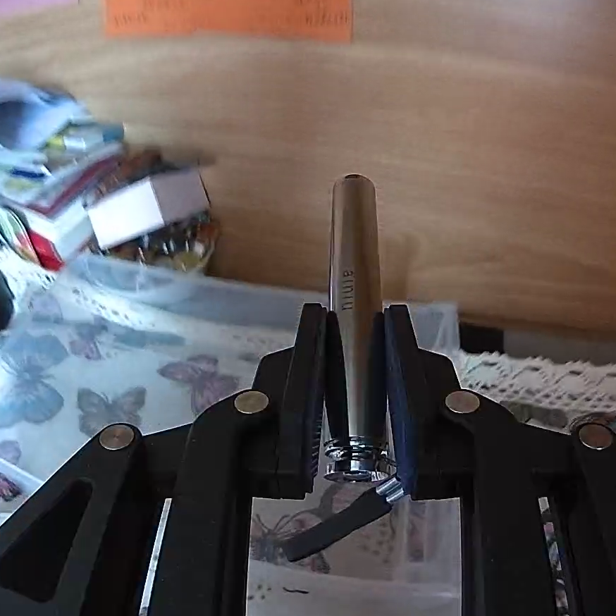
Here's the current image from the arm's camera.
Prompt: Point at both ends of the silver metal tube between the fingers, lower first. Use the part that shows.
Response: (358,481) and (355,175)

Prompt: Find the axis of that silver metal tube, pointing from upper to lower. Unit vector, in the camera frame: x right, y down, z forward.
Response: x=-0.06, y=0.85, z=-0.52

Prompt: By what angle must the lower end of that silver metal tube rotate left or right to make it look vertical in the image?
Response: Turn it left by 1 degree.

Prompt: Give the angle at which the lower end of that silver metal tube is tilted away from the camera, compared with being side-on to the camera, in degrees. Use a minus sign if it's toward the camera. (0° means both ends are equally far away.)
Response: -33

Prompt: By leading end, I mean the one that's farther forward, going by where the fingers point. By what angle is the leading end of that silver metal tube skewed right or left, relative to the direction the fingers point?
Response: 0 degrees.

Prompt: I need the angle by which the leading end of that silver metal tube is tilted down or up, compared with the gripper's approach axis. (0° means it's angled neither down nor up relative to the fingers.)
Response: Up by 31 degrees.

